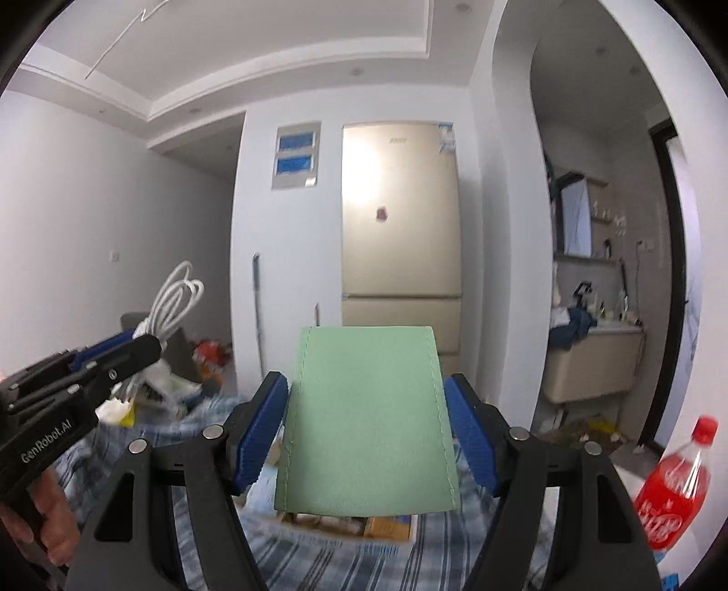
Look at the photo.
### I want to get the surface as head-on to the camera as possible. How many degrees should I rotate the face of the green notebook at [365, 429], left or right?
Turn it left by 3°

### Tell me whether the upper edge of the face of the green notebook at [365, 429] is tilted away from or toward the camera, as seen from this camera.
Away

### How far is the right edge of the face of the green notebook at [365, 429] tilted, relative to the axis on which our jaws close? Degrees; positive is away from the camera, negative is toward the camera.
2

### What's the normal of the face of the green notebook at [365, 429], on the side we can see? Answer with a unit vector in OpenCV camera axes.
(0.05, -0.74, -0.67)

